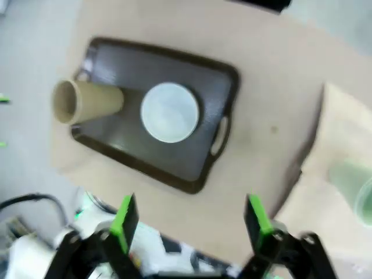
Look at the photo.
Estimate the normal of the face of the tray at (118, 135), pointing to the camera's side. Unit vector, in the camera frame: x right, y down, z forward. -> (-0.28, 0.17, -0.94)
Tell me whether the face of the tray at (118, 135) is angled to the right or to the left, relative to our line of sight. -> Left
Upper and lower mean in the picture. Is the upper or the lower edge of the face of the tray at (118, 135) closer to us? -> Upper
